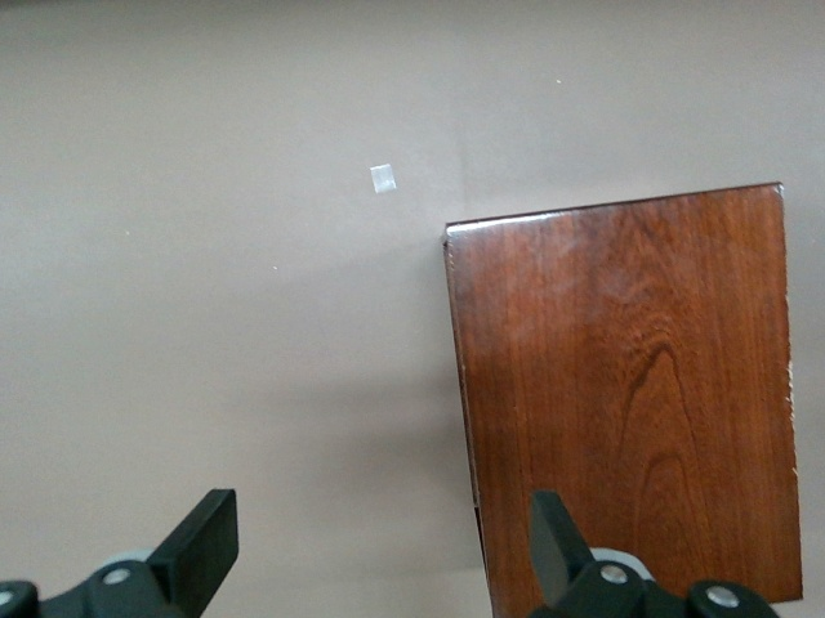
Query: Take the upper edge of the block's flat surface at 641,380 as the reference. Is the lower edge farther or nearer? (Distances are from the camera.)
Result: farther
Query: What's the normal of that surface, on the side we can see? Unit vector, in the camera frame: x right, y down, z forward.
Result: x=-0.02, y=0.09, z=-1.00
